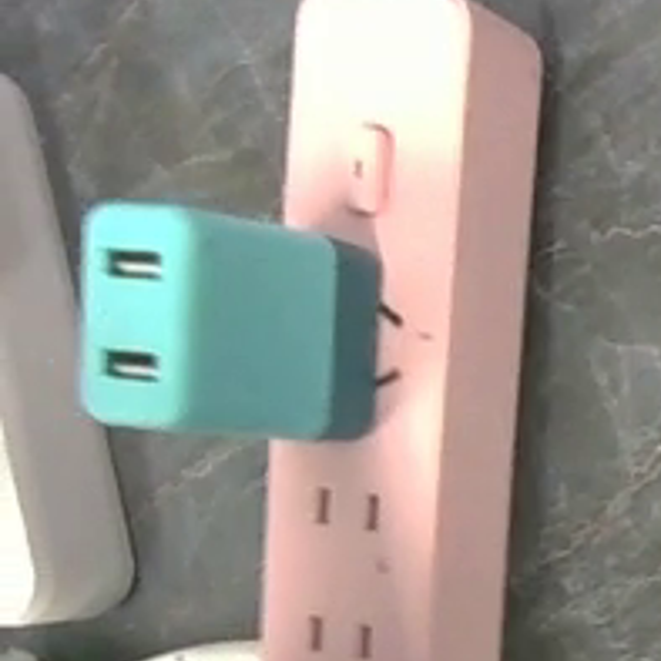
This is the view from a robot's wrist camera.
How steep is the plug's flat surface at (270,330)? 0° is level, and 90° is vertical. 80 degrees
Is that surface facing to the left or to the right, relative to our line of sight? Right
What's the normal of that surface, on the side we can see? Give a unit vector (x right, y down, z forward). [0.51, 0.02, -0.86]
